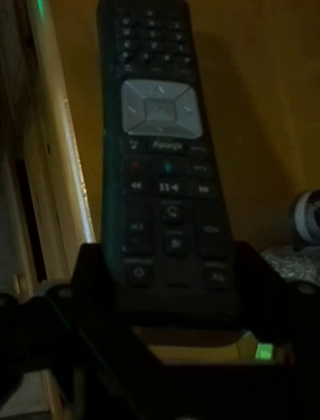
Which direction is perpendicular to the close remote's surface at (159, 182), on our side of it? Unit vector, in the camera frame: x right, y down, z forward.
x=0.21, y=-0.51, z=-0.83
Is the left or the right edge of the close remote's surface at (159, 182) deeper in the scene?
right
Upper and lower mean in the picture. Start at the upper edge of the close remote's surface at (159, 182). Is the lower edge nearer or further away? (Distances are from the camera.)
nearer
